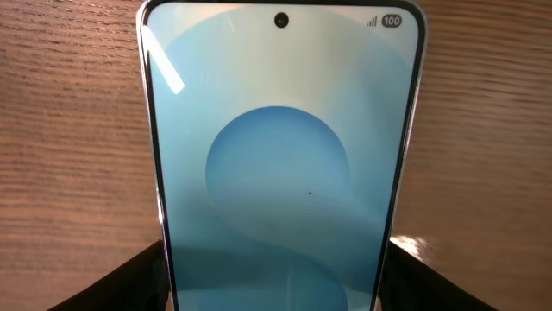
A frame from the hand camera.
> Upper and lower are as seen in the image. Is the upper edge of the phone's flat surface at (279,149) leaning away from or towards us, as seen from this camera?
towards us
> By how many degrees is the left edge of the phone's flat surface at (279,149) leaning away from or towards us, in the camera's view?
towards us by 1 deg
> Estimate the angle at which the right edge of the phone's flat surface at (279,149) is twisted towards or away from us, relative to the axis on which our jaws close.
away from us by 1 deg
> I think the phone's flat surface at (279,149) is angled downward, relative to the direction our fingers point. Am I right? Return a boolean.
false
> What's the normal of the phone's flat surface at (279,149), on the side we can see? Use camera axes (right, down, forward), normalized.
x=0.01, y=0.30, z=-0.96
